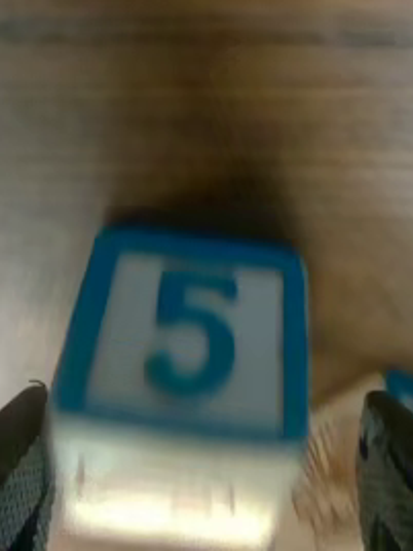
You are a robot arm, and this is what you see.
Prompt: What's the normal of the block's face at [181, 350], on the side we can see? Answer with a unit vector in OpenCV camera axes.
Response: [0.09, -0.59, -0.80]

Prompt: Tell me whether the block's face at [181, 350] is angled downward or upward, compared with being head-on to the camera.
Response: up

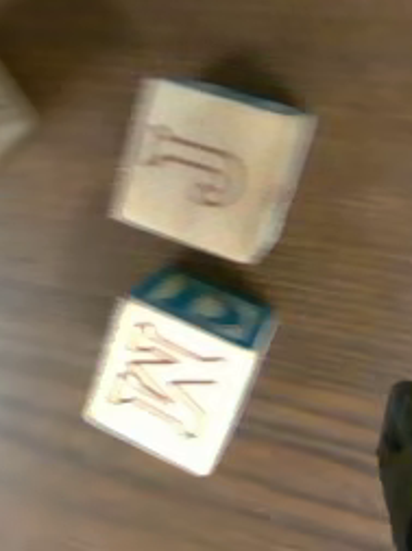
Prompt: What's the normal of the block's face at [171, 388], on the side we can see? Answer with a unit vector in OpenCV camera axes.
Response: [-0.22, 0.20, -0.96]

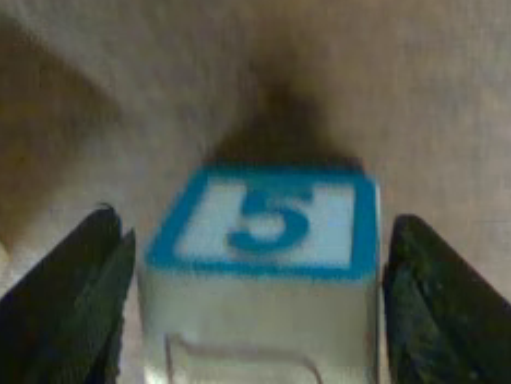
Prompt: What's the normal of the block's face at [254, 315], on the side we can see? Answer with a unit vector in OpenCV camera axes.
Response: [-0.08, 0.29, -0.95]

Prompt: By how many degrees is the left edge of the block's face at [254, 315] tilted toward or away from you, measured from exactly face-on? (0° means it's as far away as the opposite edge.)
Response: 5° away

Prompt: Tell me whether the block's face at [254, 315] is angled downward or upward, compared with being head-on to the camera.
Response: down

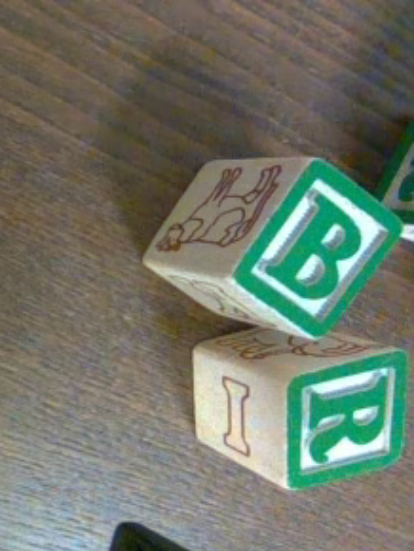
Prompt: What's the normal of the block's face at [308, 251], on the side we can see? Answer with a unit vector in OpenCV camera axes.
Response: [0.61, 0.17, -0.78]

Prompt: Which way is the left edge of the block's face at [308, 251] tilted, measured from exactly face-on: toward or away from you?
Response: toward

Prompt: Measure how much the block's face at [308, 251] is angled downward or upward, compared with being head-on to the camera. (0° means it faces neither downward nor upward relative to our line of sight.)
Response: 12° down

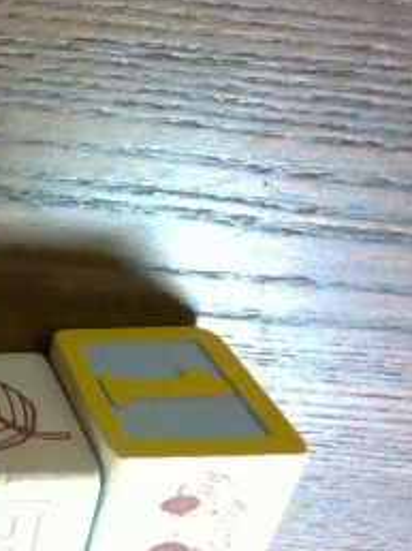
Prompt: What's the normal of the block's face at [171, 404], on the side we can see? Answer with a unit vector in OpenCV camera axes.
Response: [0.28, -0.76, -0.59]

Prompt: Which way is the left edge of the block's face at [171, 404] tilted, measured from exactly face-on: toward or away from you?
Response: toward

